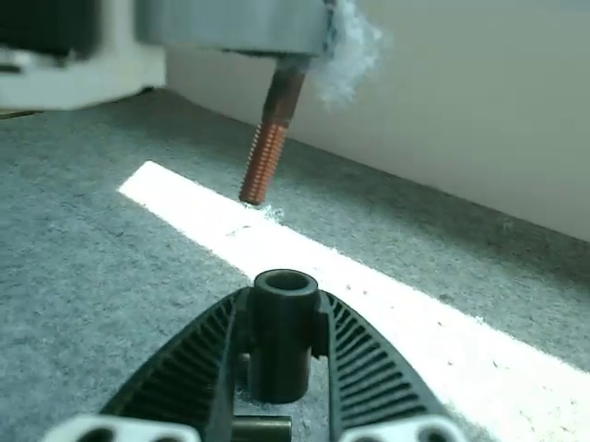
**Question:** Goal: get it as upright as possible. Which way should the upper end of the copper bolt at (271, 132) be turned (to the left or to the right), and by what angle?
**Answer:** Turn it left by 18°.

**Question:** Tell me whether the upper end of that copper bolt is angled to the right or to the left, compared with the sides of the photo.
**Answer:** Right.

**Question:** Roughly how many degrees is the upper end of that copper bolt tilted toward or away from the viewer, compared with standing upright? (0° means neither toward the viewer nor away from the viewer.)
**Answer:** Away by 23°.

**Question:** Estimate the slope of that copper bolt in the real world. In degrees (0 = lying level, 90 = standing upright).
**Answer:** 62°.

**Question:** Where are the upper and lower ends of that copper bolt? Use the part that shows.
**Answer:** (296, 55) and (248, 203)

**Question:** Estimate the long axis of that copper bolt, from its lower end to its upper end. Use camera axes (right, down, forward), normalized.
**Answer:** x=0.33, y=-0.93, z=-0.14

